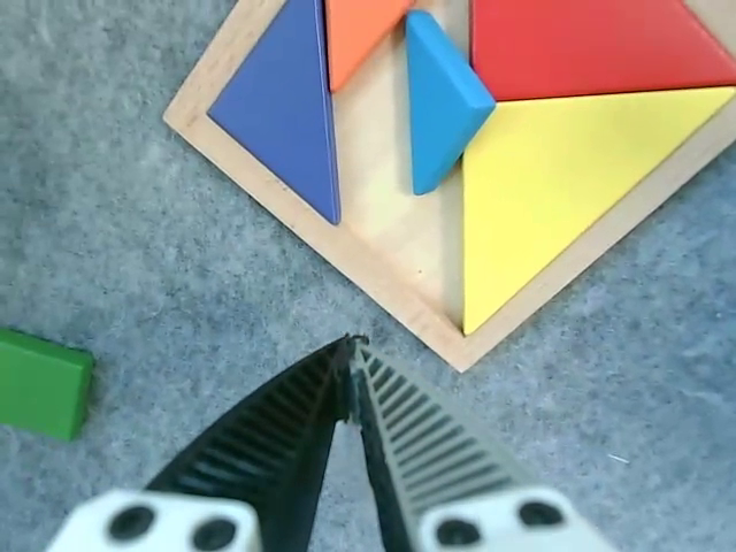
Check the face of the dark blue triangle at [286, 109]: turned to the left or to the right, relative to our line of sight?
Left
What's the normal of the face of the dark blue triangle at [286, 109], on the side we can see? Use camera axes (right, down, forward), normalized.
[-0.13, 0.35, -0.93]
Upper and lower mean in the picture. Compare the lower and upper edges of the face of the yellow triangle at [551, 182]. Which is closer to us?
Upper
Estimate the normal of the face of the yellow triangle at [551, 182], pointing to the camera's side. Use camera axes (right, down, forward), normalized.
[-0.10, 0.36, -0.93]
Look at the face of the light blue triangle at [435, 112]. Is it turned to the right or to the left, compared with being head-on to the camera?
Left
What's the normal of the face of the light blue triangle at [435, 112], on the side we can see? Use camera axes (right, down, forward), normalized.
[-0.81, 0.27, -0.53]
